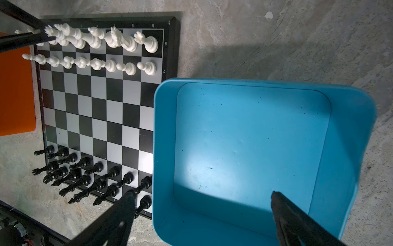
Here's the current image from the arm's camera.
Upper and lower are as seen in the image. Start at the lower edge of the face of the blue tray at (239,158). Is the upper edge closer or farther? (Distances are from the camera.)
closer

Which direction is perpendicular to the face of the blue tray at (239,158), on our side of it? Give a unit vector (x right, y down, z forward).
(-0.32, 0.16, -0.93)

